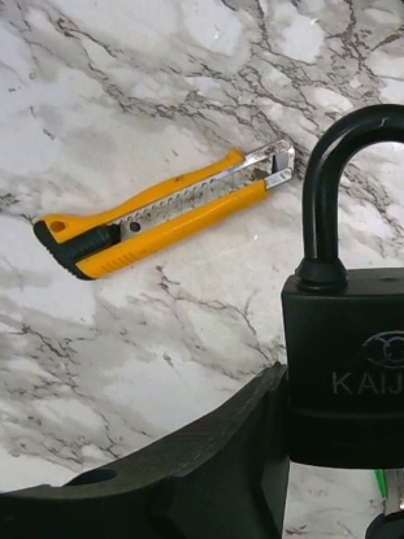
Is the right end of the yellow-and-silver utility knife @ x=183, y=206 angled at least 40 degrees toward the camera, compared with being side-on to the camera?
No.

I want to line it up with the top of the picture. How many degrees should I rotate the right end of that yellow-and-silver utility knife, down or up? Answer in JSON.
{"turn": "down", "degrees": 25}

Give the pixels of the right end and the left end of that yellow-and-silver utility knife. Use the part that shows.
x=296, y=154 and x=56, y=266

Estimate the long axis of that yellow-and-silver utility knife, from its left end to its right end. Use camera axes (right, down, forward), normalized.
x=0.82, y=-0.41, z=-0.41

